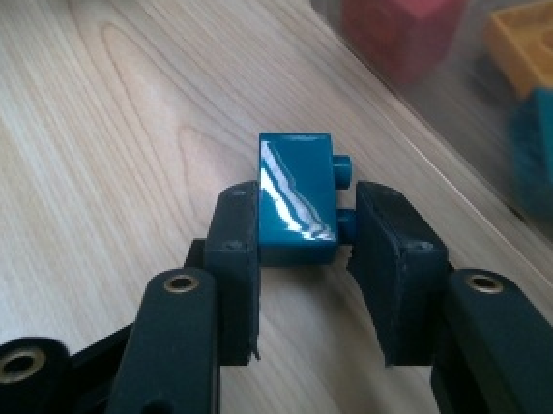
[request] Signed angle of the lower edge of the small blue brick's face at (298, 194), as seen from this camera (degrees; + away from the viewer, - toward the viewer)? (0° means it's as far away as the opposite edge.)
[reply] -28
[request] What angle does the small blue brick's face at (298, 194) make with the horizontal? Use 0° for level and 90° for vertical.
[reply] 2°
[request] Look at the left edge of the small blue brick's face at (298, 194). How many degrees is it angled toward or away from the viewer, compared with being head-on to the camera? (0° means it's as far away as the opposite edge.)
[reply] 4° toward
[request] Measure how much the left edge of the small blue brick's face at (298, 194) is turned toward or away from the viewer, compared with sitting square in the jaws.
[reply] 0°
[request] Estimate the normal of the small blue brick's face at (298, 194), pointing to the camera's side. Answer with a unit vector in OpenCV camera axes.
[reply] x=0.02, y=-0.44, z=-0.90
